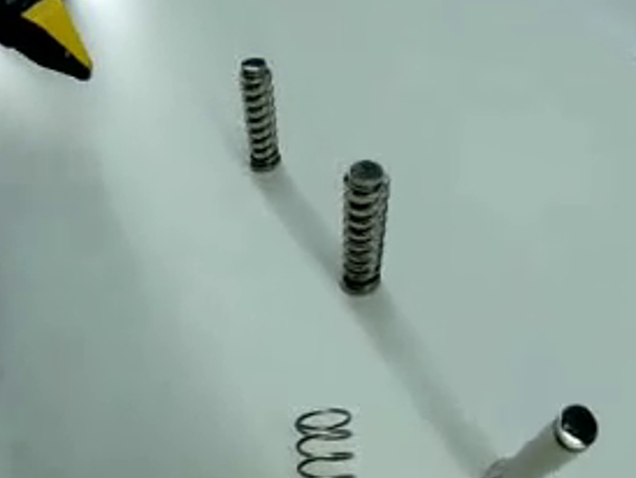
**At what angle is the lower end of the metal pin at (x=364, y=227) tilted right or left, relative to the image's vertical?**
left by 3°

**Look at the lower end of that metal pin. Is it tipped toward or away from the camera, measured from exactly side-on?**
away

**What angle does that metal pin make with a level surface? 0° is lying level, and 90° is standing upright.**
89°

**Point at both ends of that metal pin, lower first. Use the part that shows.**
(x=361, y=294) and (x=367, y=161)

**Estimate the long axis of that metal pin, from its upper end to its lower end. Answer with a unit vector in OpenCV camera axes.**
(0.04, 0.68, 0.74)

